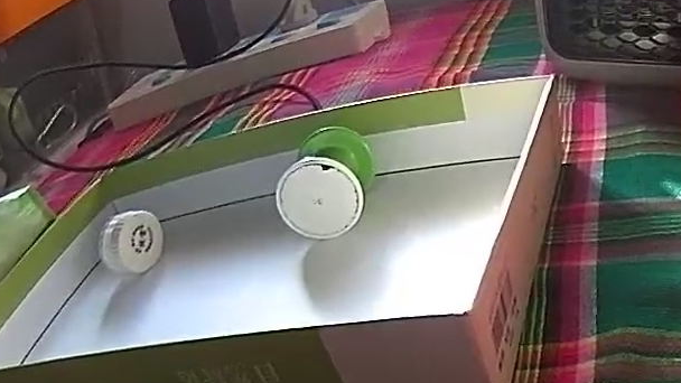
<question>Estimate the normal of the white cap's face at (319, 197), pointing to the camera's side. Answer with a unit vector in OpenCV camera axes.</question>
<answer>(-0.21, 0.44, -0.87)</answer>
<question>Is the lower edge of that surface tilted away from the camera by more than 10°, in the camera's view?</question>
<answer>Yes.</answer>
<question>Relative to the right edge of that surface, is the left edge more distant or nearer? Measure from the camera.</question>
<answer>More distant.</answer>
